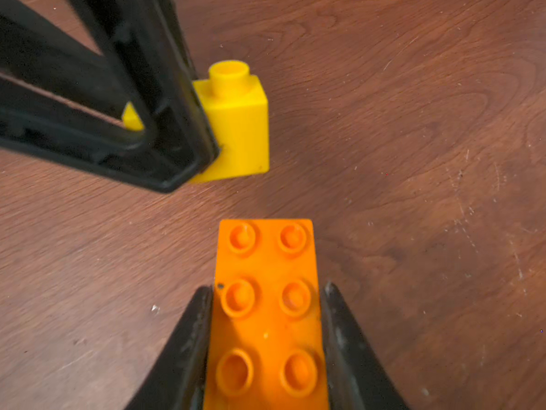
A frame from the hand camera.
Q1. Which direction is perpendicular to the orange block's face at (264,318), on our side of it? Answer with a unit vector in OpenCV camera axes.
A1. x=0.03, y=-0.41, z=-0.91

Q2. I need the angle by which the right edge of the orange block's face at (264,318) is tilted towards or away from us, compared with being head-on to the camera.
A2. 0 degrees

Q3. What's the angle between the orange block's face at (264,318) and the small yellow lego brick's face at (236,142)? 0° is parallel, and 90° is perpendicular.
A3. 66 degrees

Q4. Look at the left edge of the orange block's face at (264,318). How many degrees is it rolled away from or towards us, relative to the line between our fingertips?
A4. Towards us by 1 degree

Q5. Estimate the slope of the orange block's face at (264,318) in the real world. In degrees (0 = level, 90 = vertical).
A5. 2 degrees

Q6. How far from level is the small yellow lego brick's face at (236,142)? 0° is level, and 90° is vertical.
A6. 68 degrees

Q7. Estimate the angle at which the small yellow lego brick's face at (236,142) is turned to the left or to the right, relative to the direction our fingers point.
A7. To the right by 15 degrees

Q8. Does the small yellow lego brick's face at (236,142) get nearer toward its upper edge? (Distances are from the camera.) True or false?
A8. True

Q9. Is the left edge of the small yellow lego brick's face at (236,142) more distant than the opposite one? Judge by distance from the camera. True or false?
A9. False

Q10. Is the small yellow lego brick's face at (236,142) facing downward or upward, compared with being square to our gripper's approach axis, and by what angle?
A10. Downward by 1 degree

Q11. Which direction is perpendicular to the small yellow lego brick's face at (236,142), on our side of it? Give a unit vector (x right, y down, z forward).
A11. x=0.25, y=0.63, z=-0.73

